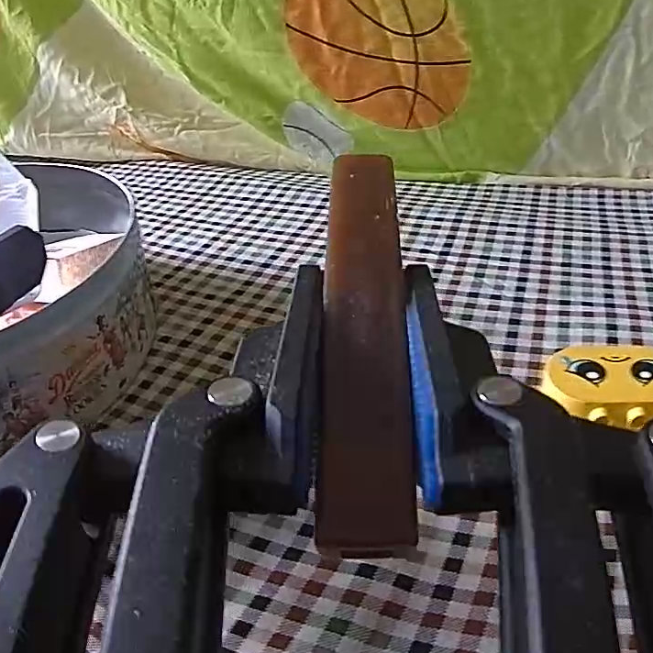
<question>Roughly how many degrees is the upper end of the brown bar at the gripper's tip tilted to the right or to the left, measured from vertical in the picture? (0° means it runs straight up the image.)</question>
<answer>to the left by 2°</answer>
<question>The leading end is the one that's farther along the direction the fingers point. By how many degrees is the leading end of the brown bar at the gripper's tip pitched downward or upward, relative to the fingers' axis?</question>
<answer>upward by 25°</answer>
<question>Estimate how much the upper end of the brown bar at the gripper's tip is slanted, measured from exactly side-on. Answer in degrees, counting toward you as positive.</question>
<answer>-31</answer>
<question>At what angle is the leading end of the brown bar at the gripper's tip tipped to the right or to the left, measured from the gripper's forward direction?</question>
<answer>to the left by 1°</answer>
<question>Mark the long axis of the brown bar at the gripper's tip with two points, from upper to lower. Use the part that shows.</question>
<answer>column 360, row 156 and column 370, row 557</answer>
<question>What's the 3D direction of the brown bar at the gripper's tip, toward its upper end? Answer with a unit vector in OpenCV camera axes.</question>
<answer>(0.02, -0.86, 0.51)</answer>
